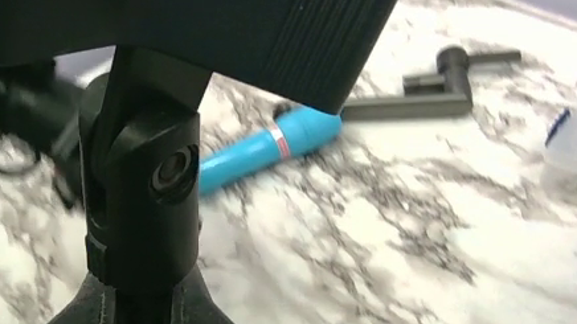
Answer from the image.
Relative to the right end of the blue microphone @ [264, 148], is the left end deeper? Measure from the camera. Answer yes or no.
No.
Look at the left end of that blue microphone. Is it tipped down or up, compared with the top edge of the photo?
Down.
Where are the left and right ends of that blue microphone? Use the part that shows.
[194, 181] and [338, 113]
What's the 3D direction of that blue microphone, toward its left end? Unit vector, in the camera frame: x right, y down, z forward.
[-0.89, 0.42, -0.19]
